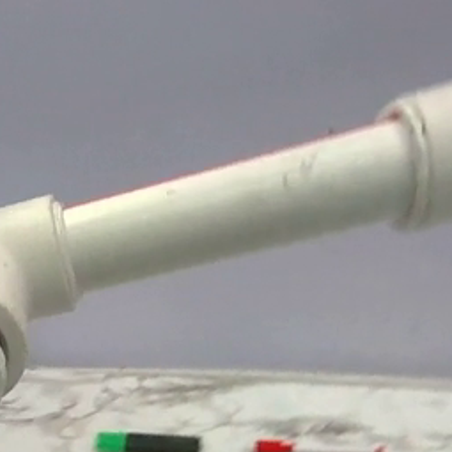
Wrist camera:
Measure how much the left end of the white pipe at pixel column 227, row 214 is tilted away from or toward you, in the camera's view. toward by 5 deg
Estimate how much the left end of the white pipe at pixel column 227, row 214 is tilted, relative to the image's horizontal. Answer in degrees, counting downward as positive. 15
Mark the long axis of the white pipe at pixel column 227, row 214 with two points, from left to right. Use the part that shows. column 71, row 257 and column 413, row 163
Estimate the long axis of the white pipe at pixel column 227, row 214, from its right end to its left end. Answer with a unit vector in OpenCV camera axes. [-0.97, 0.23, -0.07]
